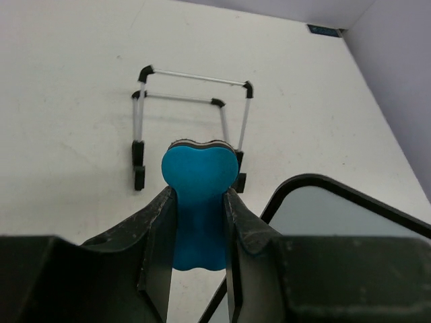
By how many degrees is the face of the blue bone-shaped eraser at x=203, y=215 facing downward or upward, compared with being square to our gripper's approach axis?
upward by 38°
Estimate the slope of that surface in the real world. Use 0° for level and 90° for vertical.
41°
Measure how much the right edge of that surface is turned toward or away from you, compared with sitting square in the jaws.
away from me by 1°
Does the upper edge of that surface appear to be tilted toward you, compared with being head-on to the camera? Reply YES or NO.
YES
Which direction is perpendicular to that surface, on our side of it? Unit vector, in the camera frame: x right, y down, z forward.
(0.03, 0.21, -0.98)
